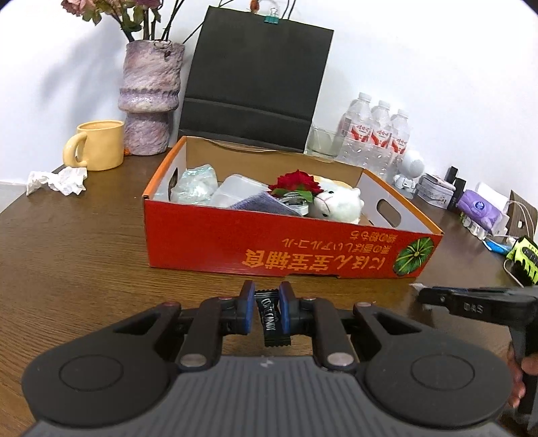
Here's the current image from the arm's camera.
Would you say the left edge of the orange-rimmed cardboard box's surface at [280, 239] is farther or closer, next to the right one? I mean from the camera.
Closer
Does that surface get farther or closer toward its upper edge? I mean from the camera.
Closer
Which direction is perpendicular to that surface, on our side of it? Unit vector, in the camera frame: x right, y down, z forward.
x=0.15, y=0.56, z=-0.81
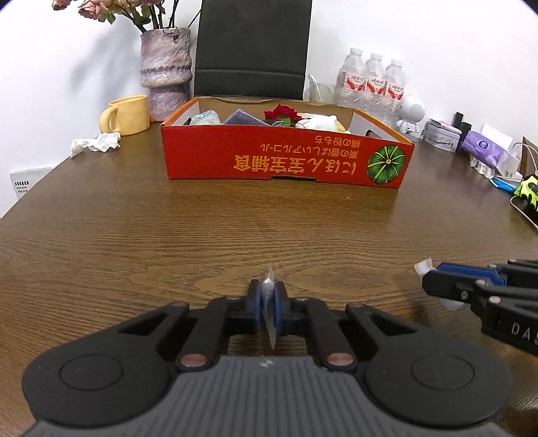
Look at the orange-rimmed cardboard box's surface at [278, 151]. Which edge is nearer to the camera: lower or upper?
Upper
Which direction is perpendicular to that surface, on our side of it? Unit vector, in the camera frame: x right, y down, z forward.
x=0.07, y=0.62, z=-0.78
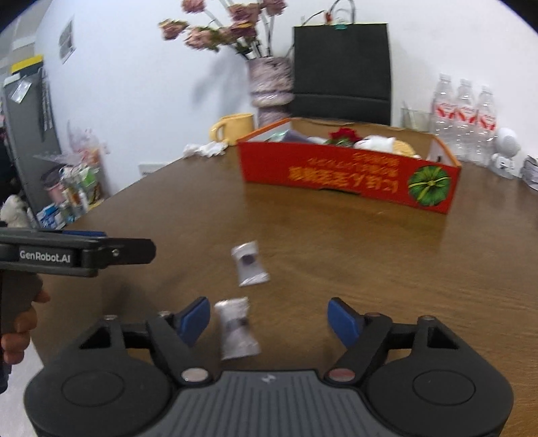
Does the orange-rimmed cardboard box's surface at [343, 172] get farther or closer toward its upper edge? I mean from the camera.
Closer
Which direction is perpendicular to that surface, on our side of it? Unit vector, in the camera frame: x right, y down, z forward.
x=-0.43, y=0.53, z=-0.73
